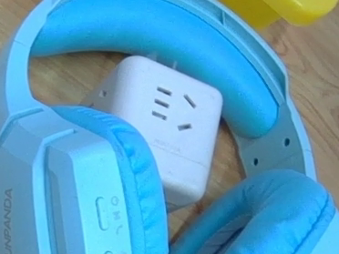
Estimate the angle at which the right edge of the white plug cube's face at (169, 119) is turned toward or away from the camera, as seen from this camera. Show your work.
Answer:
Normal (right, down, forward): [0.53, -0.35, -0.78]
Result: away from the camera by 34 degrees
